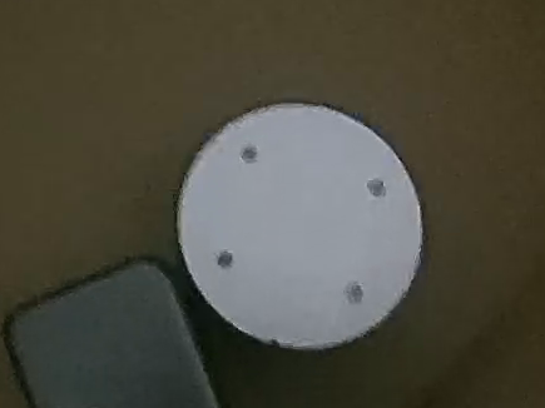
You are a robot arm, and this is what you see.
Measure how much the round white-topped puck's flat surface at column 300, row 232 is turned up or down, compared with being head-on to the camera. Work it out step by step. Normal (right, down, forward): x=0.06, y=-0.19, z=-0.98
Result: 9° up
